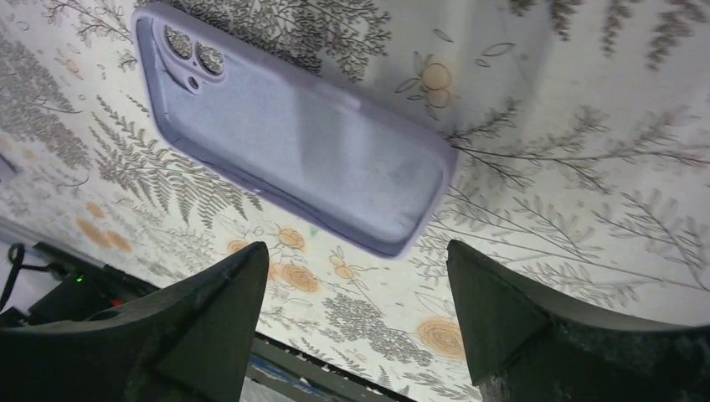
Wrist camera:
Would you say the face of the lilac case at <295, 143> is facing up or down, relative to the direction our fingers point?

Up.

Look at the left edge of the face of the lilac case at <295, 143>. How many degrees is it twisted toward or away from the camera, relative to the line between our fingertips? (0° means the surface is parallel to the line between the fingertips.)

23 deg away.

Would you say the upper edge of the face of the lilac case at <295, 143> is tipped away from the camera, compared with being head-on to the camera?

Nope.

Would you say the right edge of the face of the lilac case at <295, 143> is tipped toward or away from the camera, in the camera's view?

Toward.

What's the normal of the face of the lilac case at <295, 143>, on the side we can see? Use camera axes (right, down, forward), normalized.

x=-0.41, y=0.60, z=-0.69

